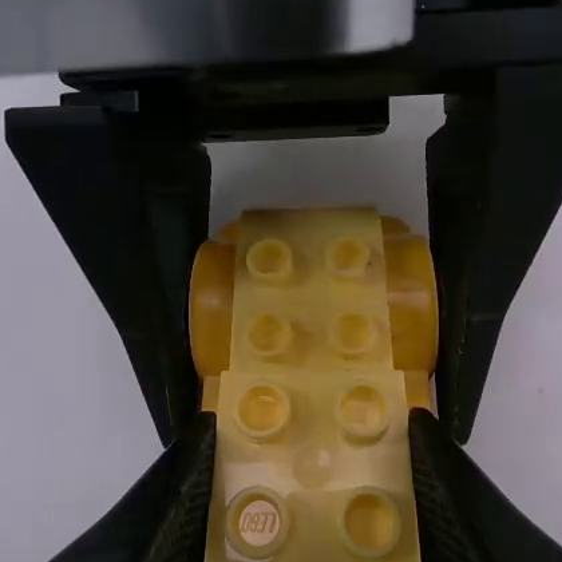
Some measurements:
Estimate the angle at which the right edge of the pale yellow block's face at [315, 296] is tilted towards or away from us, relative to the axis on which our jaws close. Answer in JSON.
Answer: {"direction": "away", "degrees": 1}
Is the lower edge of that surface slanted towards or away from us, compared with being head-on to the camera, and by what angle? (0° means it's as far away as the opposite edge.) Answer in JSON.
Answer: {"direction": "towards", "degrees": 27}
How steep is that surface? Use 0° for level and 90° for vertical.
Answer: 3°
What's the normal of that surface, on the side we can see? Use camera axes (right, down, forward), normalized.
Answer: x=-0.05, y=-0.48, z=-0.88
